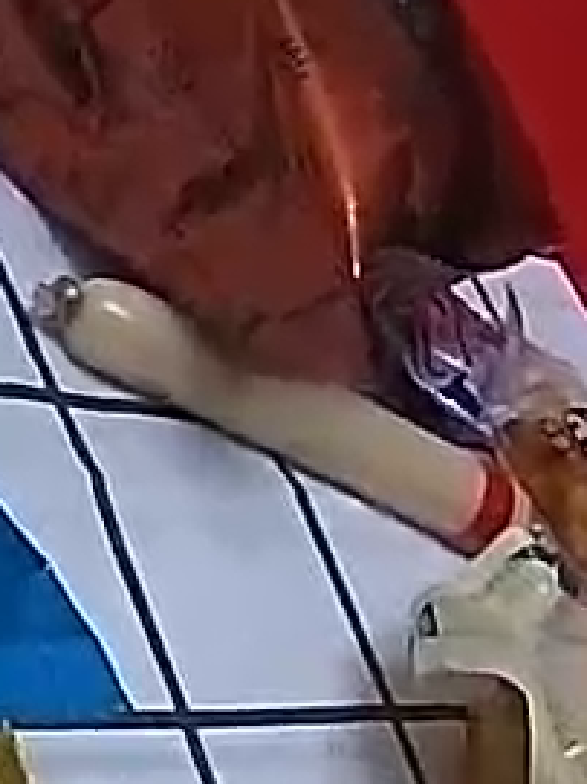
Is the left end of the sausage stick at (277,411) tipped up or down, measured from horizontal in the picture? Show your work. Ends: left (37,300); right (512,528)
Result: up
